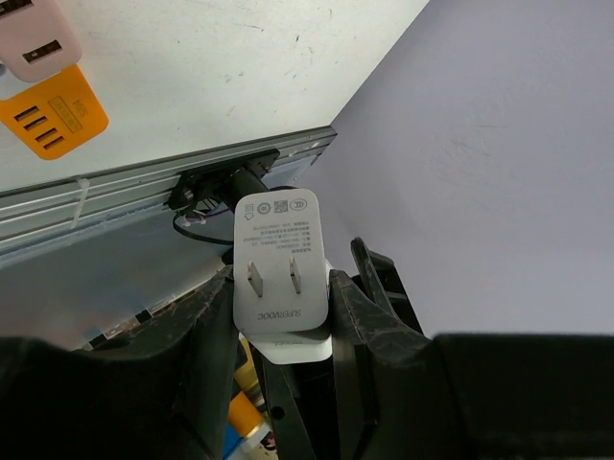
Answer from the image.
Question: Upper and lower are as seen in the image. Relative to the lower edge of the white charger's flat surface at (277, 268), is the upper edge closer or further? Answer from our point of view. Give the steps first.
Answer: Normal (right, down, forward): x=-0.04, y=-0.42, z=-0.91
Result: further

